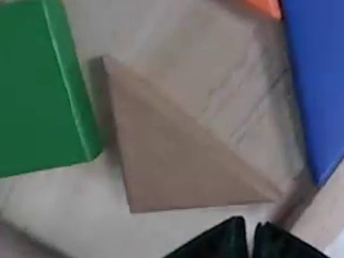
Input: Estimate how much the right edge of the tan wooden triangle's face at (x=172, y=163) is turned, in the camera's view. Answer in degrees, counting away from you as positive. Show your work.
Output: Normal (right, down, forward): (-0.23, 0.19, -0.95)
Result: -14
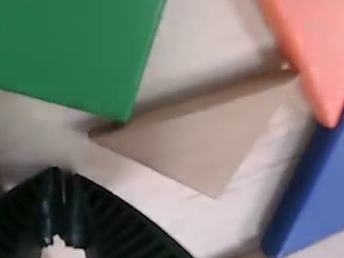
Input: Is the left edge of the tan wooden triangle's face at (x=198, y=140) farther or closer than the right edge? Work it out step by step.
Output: Normal (right, down, forward): (0.18, 0.40, -0.90)
Result: Closer
